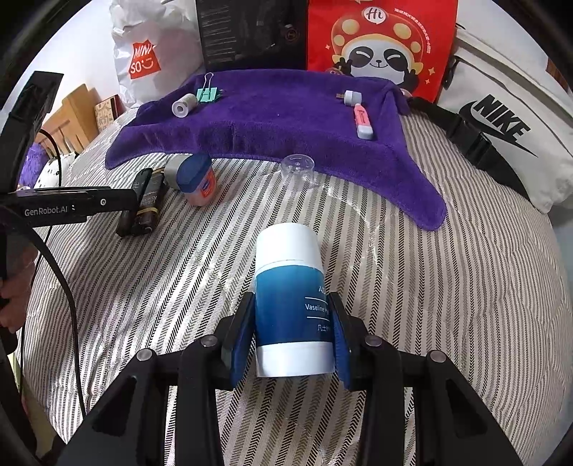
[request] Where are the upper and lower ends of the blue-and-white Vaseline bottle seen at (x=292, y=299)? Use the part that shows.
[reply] (x=288, y=222) and (x=296, y=376)
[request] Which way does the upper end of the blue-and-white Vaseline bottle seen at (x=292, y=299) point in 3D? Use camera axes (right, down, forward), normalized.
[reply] x=-0.04, y=-0.79, z=0.61
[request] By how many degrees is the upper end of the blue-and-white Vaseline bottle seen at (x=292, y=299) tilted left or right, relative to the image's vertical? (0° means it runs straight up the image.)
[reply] left by 3°
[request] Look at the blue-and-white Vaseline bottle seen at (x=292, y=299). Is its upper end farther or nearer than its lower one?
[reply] farther
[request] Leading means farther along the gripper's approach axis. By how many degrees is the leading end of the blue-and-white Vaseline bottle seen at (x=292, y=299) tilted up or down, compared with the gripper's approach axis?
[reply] up by 41°
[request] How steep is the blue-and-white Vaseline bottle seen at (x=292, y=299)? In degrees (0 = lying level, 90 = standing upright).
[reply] 3°
